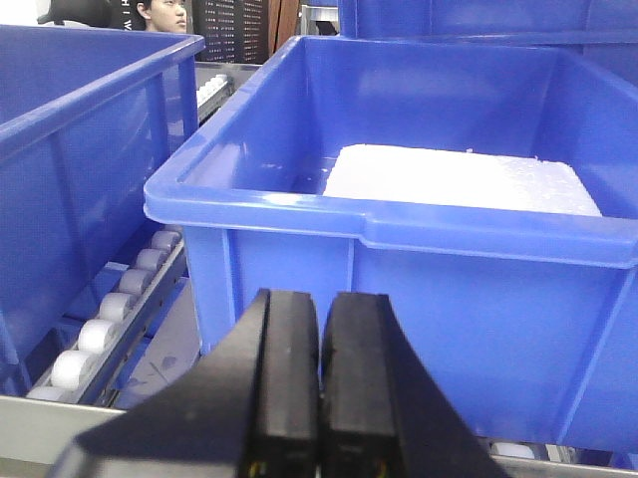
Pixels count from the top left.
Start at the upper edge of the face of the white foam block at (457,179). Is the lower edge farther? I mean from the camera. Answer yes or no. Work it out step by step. Normal (right, down, forward): [0.00, -0.85, -0.53]
Result: No
